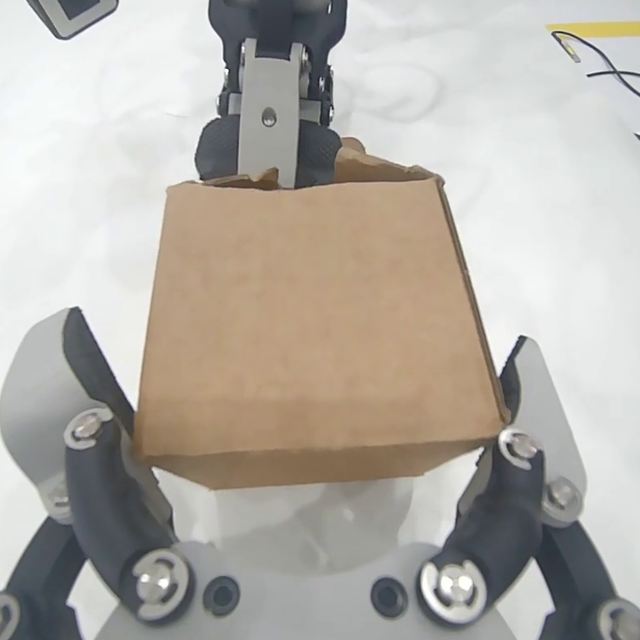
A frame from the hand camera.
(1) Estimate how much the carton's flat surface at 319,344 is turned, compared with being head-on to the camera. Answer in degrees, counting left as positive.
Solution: 1
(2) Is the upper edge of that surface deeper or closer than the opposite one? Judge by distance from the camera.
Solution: Deeper.
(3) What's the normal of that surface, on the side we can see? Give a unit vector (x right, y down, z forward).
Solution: x=-0.01, y=-0.49, z=-0.87
